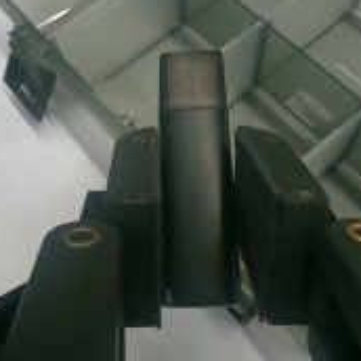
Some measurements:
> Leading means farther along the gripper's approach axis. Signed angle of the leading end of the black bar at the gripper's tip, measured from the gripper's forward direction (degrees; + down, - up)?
-60
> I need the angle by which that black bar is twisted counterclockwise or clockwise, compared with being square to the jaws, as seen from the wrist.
2 degrees counterclockwise
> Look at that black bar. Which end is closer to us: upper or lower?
lower
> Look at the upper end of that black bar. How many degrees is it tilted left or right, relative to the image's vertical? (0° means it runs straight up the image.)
2 degrees left
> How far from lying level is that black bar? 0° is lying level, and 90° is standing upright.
11 degrees
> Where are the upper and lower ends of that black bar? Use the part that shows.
(190, 52) and (200, 305)
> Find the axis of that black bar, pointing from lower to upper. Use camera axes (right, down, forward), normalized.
[-0.03, -0.98, 0.21]
